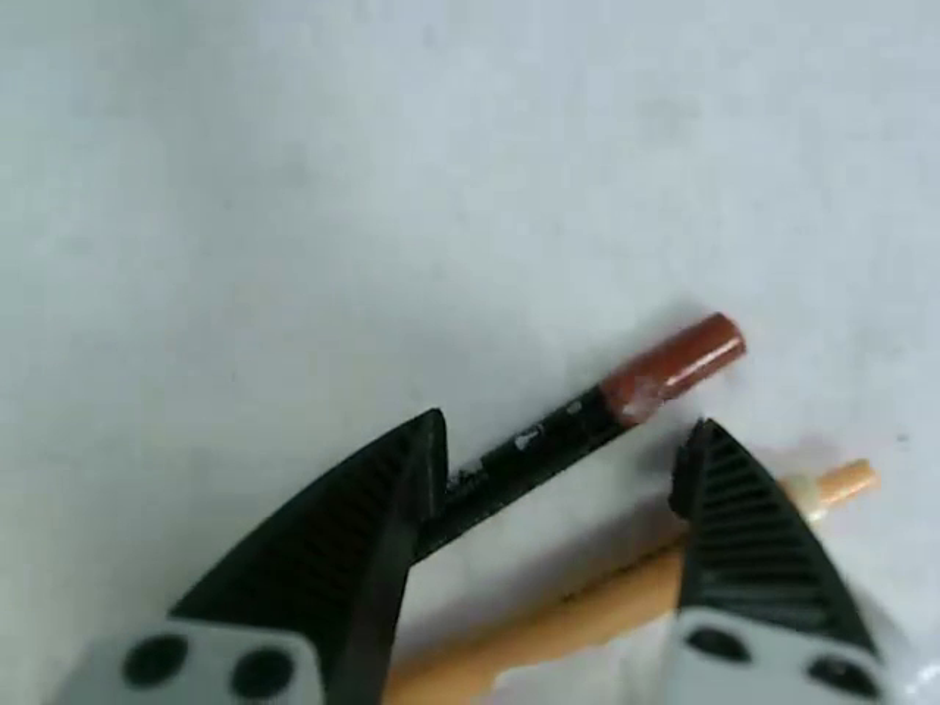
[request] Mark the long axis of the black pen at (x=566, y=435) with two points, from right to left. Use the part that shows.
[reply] (x=734, y=323) and (x=402, y=545)
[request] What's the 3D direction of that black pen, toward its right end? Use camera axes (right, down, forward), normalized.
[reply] (0.81, -0.57, -0.16)
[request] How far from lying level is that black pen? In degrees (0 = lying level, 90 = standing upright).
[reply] 1°
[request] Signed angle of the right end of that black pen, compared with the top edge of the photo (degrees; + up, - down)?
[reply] 34
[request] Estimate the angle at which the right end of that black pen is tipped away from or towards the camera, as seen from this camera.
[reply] towards by 7°
